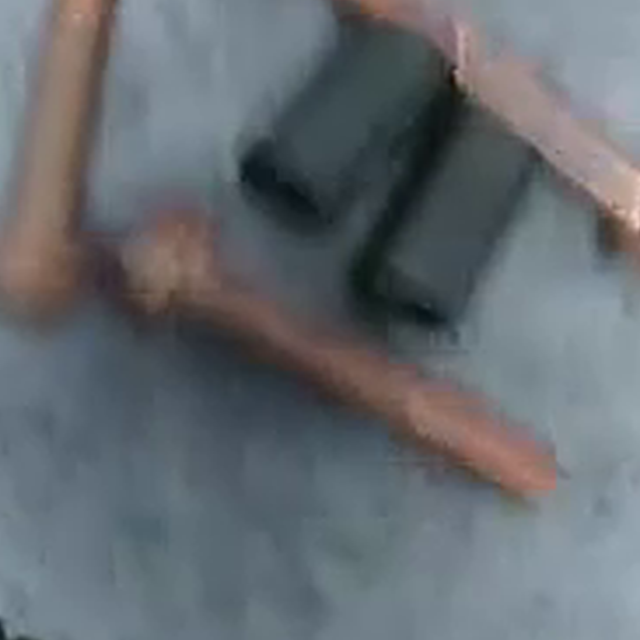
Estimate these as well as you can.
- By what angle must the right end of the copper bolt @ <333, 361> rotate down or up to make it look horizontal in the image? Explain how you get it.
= Ends: right <556, 480>; left <119, 245>
Result: turn it up by 28°
